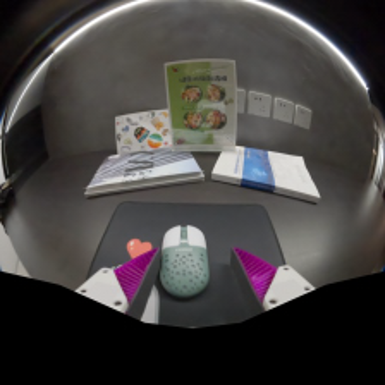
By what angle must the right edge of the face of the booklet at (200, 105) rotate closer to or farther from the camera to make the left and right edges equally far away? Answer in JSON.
{"turn": "farther", "degrees": 4}
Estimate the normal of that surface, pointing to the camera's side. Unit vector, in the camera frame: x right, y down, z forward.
[-0.12, 0.60, -0.79]
